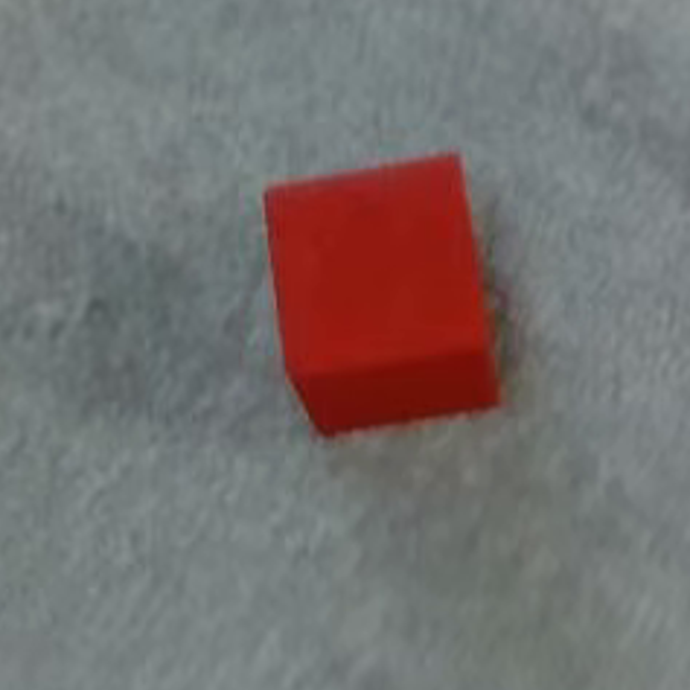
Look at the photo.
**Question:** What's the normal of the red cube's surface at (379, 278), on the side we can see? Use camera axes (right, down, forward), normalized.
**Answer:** x=-0.13, y=-0.33, z=-0.93

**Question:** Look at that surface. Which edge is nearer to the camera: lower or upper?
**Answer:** Lower.

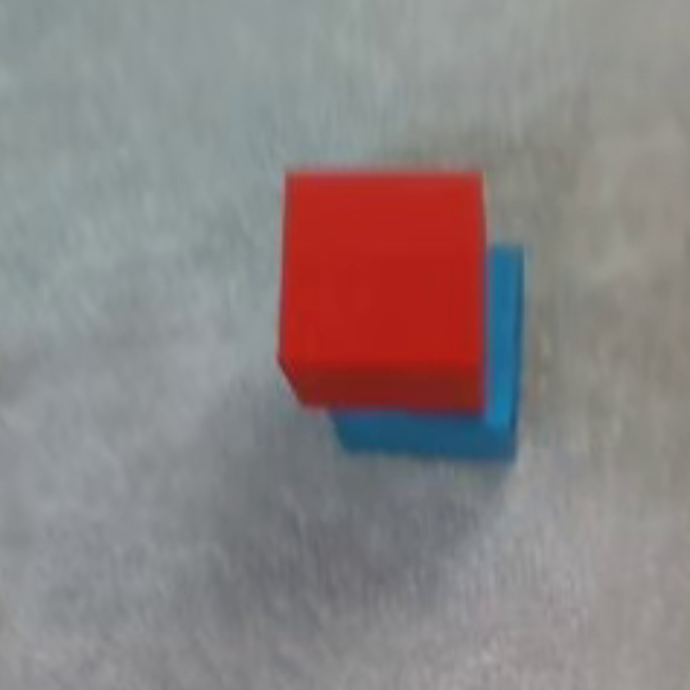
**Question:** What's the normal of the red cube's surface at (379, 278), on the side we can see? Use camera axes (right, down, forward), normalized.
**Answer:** x=-0.08, y=-0.25, z=-0.97

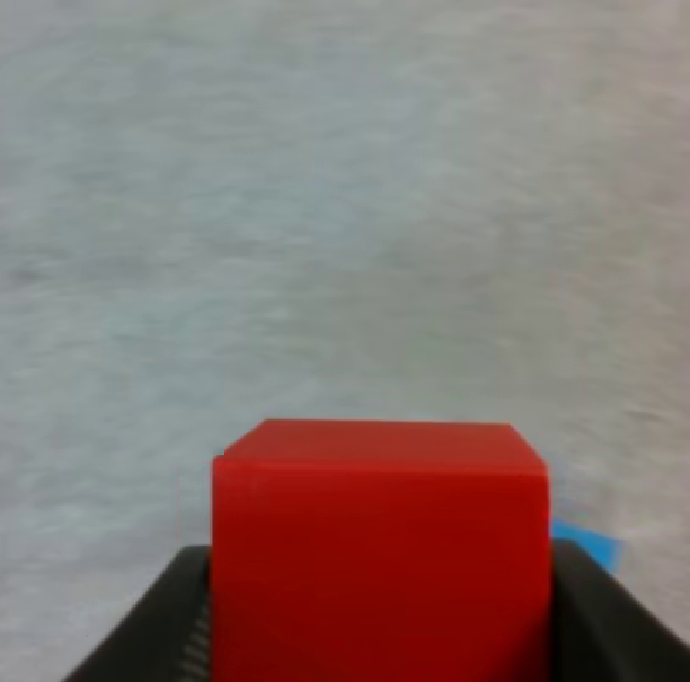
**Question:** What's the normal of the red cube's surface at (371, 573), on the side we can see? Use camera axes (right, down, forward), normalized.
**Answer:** x=0.03, y=-0.08, z=-1.00

